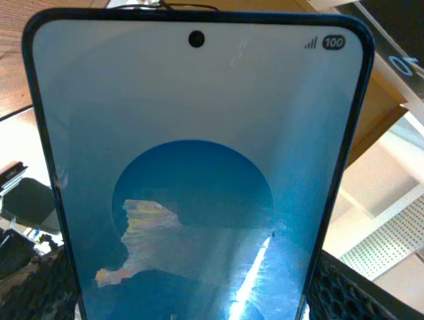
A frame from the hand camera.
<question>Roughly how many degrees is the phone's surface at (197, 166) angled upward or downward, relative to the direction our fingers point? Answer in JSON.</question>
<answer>{"direction": "up", "degrees": 2}</answer>
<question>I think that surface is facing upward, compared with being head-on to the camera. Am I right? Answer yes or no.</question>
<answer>no</answer>
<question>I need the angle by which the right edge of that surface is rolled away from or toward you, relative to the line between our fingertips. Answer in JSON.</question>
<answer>{"direction": "toward", "degrees": 1}</answer>
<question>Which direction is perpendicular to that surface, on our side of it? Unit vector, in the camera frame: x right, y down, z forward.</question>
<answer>[0.03, 0.41, -0.91]</answer>
